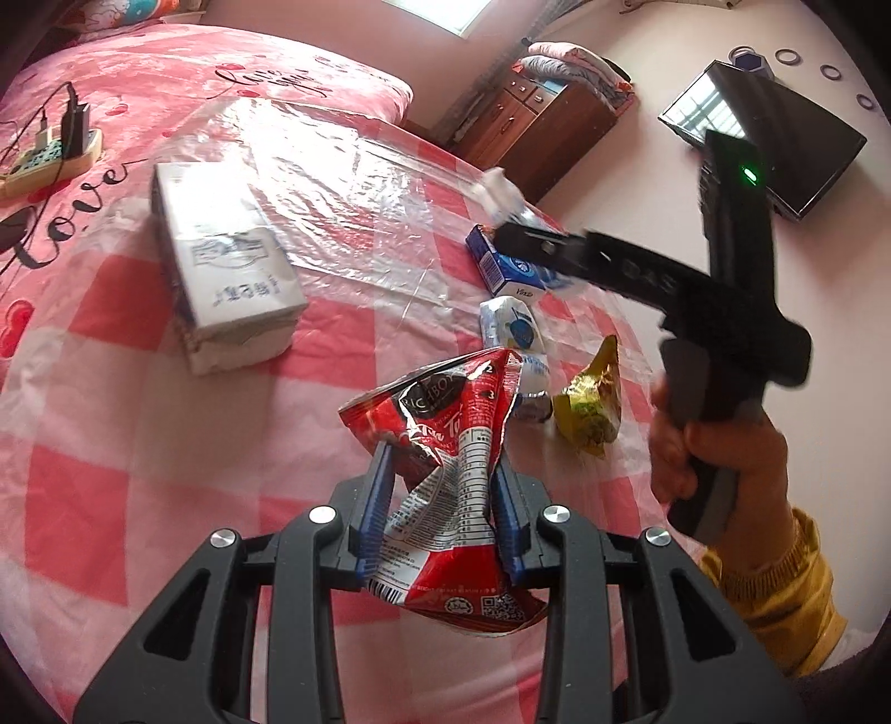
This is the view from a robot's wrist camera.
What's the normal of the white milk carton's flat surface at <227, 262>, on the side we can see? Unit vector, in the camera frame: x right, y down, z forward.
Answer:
[0.63, -0.52, -0.58]
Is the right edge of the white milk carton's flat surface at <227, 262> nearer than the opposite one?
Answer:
No.
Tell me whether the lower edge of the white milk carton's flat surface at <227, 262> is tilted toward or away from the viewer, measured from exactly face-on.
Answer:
Toward.
